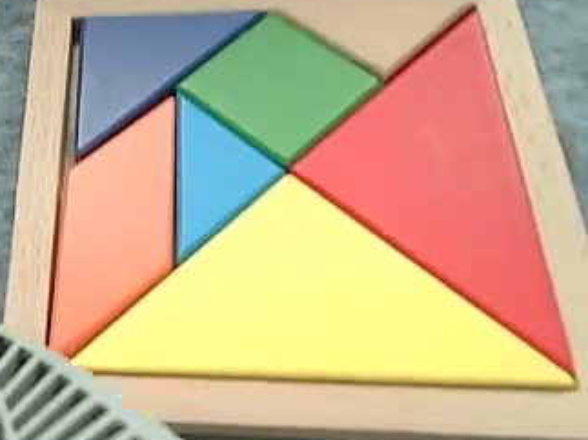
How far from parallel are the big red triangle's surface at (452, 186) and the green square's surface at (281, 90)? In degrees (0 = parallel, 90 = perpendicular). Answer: 3 deg
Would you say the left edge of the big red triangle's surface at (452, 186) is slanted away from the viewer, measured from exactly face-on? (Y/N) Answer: N
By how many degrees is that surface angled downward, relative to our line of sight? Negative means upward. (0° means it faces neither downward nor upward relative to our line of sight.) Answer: -35
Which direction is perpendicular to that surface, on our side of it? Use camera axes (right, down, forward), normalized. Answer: [0.15, -0.51, -0.84]
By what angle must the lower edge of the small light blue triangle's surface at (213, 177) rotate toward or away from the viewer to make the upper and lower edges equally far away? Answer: turn it 34 deg away from the viewer
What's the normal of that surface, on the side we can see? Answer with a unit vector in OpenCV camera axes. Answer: [0.10, -0.52, -0.85]
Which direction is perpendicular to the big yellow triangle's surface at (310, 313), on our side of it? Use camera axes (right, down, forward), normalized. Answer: [0.12, -0.52, -0.85]
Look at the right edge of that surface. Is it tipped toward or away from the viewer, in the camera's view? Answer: away
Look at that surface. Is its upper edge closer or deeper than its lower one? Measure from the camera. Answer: deeper
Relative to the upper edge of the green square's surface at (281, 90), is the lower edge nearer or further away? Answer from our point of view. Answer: nearer
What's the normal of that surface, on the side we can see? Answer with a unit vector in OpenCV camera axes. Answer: [0.11, -0.55, -0.83]
